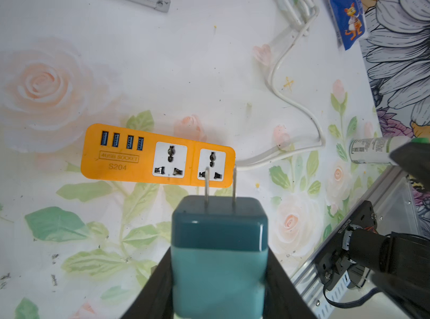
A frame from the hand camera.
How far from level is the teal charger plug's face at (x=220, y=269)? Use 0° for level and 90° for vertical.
27 degrees

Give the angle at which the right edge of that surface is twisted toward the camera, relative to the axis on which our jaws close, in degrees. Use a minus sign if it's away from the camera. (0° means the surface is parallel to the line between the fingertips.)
2

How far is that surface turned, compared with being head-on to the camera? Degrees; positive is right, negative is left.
-2

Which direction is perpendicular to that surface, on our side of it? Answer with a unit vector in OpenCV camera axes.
x=-0.06, y=0.01, z=-1.00

